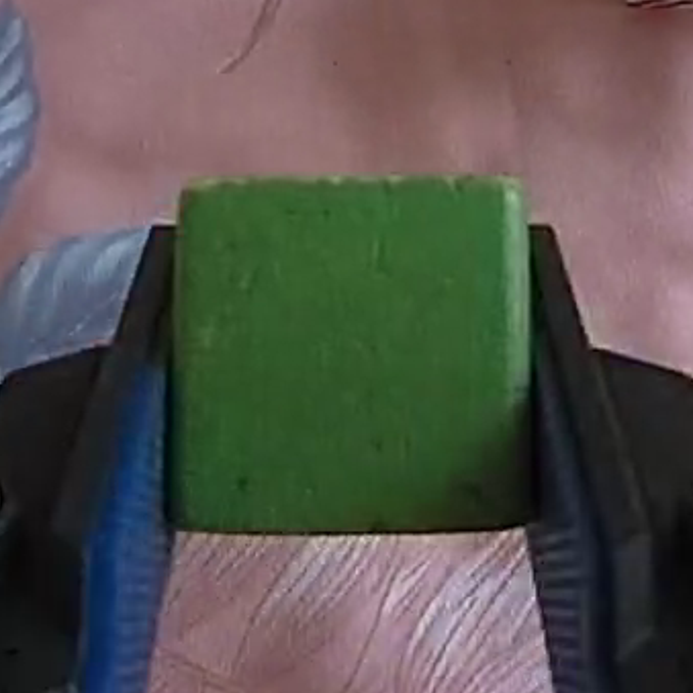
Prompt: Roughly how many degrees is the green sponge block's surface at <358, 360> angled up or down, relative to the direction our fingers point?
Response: 34 degrees up

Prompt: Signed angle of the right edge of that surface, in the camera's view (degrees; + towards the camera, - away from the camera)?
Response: 1

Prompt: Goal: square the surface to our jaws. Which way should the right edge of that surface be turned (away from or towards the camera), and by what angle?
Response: turn it 1 degree away from the camera

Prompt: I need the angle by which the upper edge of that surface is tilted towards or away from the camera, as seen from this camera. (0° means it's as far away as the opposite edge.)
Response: 1 degree away from the camera

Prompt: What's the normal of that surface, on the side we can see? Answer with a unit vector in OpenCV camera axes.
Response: [-0.02, -0.02, -1.00]

